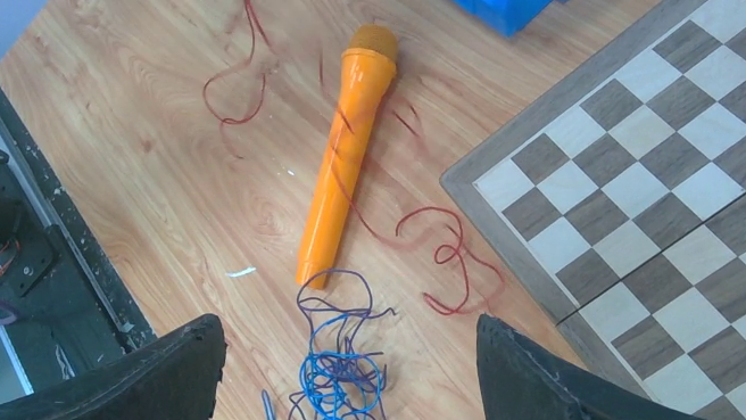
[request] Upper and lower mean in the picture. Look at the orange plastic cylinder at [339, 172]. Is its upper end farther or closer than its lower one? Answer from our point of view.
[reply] farther
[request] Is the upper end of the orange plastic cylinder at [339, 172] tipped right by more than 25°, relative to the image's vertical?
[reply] no
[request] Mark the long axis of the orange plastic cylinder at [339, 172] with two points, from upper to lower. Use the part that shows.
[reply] [372, 50] and [308, 286]
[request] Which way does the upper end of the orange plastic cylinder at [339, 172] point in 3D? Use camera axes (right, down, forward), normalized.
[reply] [0.26, -0.96, 0.14]
